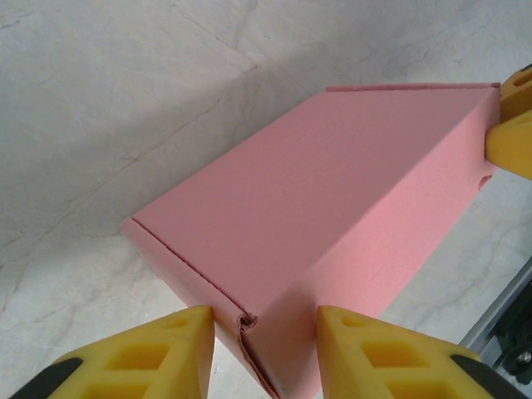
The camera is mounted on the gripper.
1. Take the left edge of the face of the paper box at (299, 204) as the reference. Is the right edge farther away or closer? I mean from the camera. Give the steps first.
Normal (right, down, forward): x=-0.30, y=-0.80, z=-0.52
Result: closer
